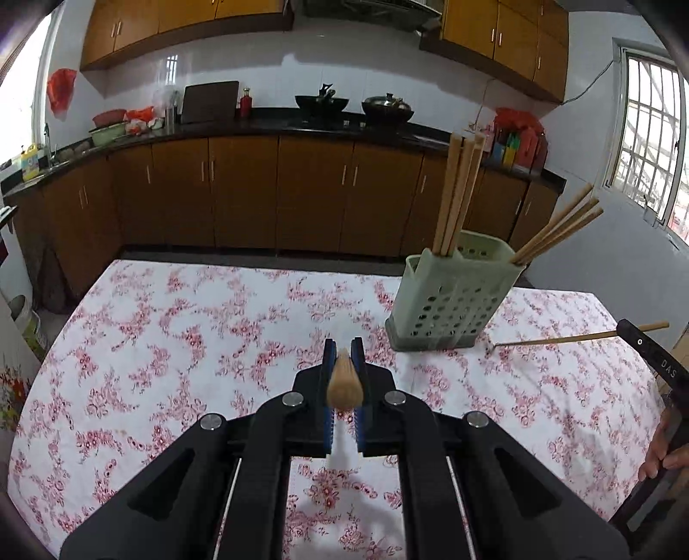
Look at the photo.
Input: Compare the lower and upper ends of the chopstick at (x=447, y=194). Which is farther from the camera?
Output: the lower end
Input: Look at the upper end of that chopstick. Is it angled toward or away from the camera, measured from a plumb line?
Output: toward the camera
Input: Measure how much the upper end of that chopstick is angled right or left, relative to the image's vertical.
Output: 10 deg right
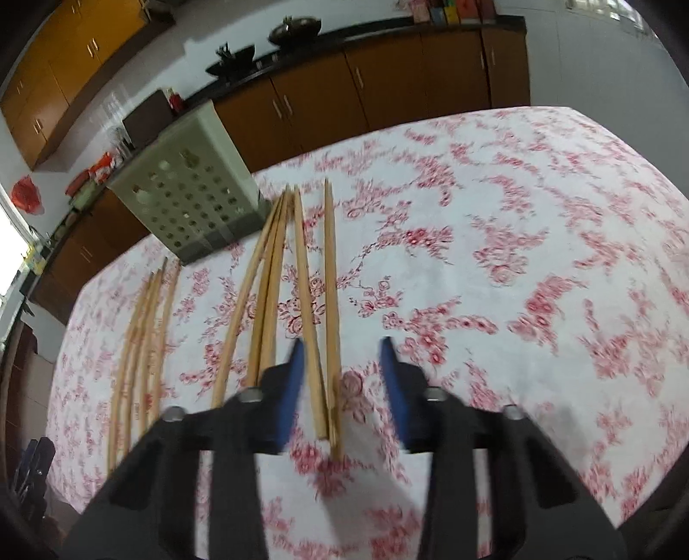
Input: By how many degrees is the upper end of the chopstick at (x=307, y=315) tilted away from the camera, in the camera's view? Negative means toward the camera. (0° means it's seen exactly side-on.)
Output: 42
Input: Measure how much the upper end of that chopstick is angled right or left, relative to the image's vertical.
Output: 6 deg left
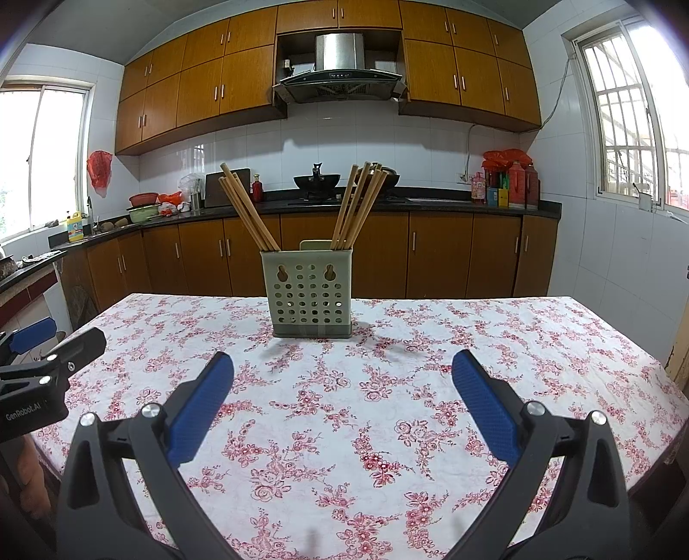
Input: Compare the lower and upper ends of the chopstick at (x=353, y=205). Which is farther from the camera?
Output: the lower end
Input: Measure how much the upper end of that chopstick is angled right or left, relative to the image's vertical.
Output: 19 deg right
